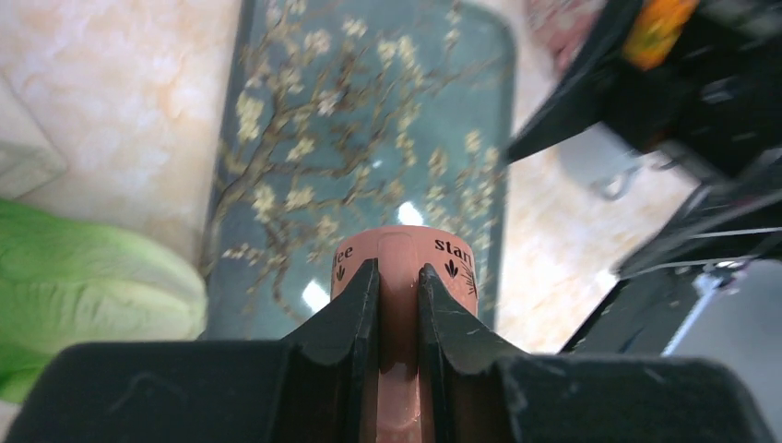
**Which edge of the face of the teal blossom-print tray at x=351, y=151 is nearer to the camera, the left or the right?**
The left edge

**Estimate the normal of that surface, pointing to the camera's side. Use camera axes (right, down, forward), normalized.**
x=0.34, y=-0.05, z=-0.94

